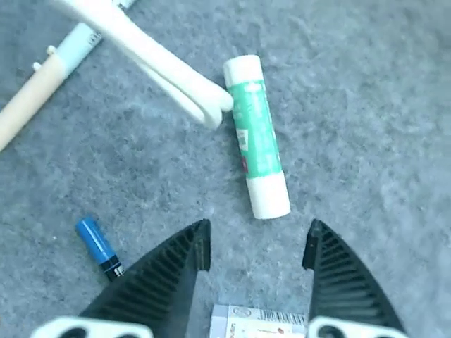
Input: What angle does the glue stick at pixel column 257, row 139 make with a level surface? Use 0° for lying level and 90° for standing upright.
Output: 1°
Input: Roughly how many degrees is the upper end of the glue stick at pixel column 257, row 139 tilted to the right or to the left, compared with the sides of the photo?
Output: 12° left
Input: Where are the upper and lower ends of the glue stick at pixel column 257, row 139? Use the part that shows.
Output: column 239, row 56 and column 274, row 218
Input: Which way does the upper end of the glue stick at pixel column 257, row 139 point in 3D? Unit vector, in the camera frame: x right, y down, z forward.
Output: (-0.22, -0.97, -0.05)
